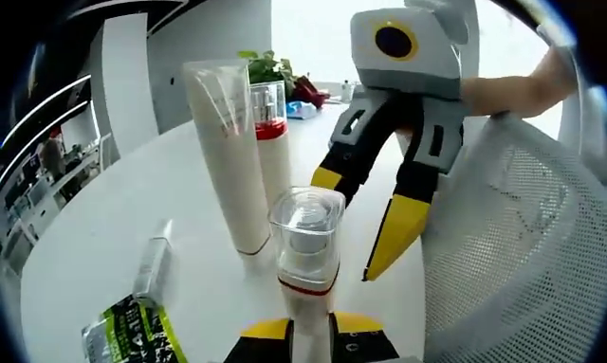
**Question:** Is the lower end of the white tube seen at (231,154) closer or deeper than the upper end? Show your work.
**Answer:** Ends: lower (257,253); upper (216,55)
Axis, upper to lower (right, down, forward): (0.06, 0.89, 0.44)
Result: Deeper.

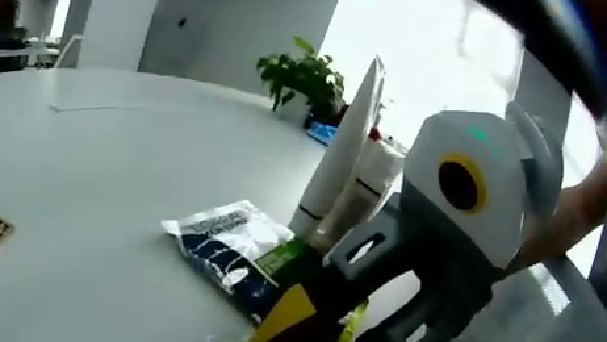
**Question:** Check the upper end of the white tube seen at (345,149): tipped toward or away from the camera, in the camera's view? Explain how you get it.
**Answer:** Ends: upper (383,60); lower (297,235)
Axis, lower to upper (right, down, forward): (0.44, -0.85, -0.28)
Result: Toward.

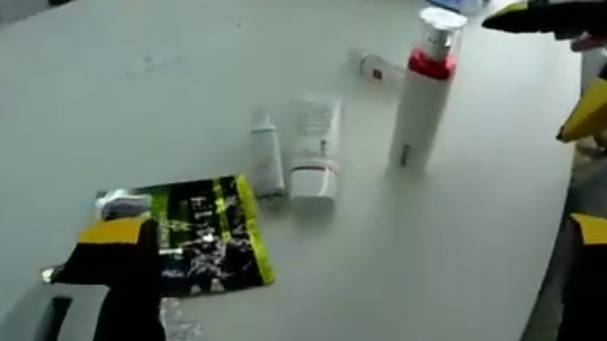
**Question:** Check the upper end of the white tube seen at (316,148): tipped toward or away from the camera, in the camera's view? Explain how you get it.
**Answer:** Ends: upper (321,96); lower (313,200)
Axis, lower to upper (right, down, forward): (0.08, -0.65, 0.76)
Result: Away.

